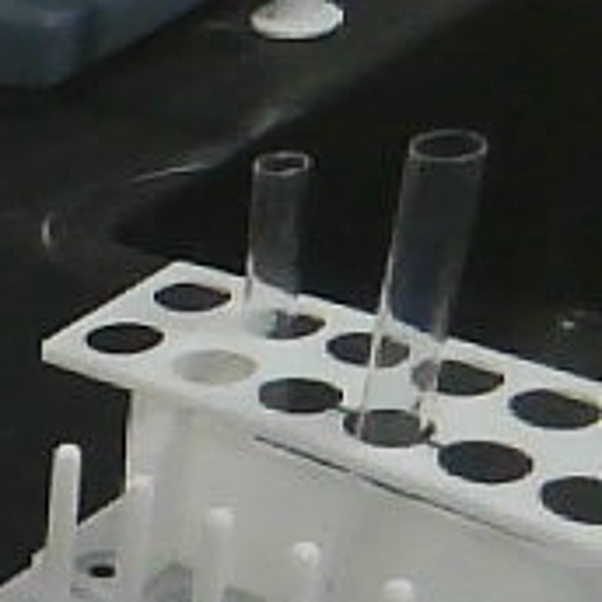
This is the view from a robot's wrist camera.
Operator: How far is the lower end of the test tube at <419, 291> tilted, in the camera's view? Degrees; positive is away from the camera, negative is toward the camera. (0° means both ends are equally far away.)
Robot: 39
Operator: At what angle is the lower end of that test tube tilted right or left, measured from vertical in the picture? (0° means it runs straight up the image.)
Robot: left by 12 degrees
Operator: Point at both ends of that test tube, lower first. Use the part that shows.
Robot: <387, 445> and <452, 130>
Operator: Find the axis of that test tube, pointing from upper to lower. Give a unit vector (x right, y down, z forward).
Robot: [-0.07, 0.78, 0.63]
